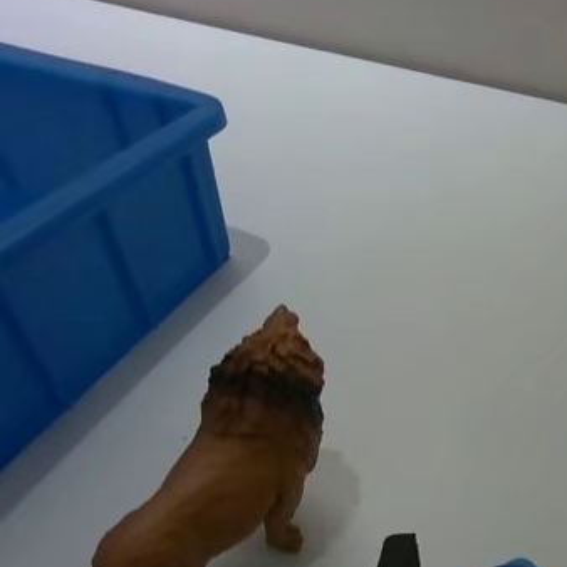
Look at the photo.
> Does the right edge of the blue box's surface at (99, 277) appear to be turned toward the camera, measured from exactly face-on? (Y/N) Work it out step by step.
Normal (right, down, forward): (0.87, 0.27, -0.40)
Result: N
